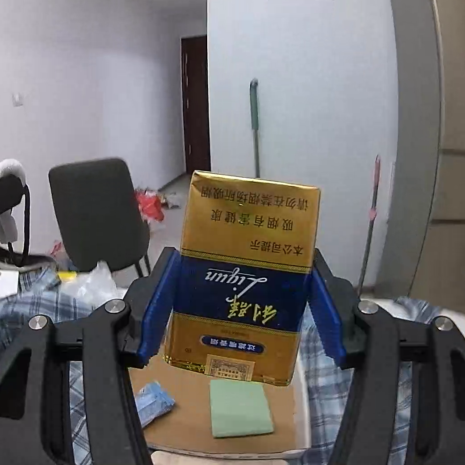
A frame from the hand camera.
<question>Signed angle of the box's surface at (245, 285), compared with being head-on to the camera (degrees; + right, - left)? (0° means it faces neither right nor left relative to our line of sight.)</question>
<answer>-4</answer>
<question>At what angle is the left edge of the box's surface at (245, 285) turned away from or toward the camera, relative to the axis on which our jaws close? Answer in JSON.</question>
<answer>{"direction": "away", "degrees": 6}</answer>
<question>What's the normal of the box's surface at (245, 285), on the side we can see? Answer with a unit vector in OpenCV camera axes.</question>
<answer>(-0.12, -0.03, -0.99)</answer>
